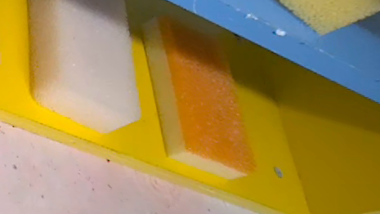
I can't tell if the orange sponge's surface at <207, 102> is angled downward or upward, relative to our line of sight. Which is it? Up.
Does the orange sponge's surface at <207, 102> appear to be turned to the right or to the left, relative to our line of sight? Right.
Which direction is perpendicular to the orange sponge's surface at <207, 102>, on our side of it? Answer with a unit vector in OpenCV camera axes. x=0.76, y=-0.35, z=-0.54
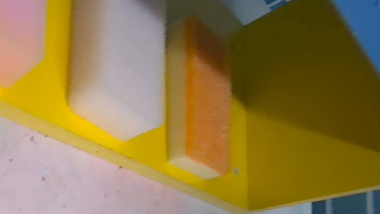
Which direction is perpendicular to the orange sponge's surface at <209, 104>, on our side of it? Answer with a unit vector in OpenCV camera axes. x=0.86, y=-0.28, z=-0.42
